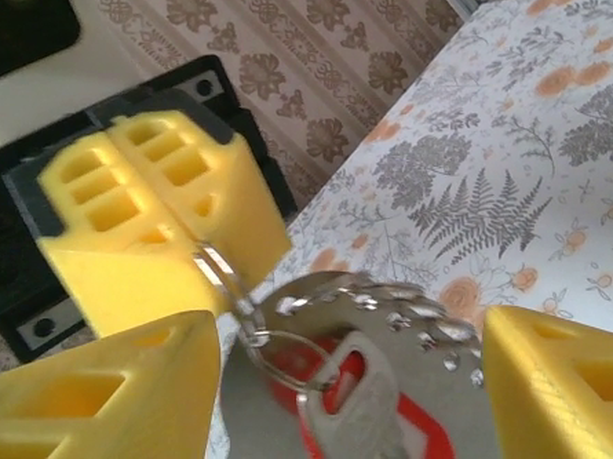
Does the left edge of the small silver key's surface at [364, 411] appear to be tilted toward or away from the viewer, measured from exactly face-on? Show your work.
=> Normal (right, down, forward): x=0.46, y=-0.11, z=-0.88
Result: toward
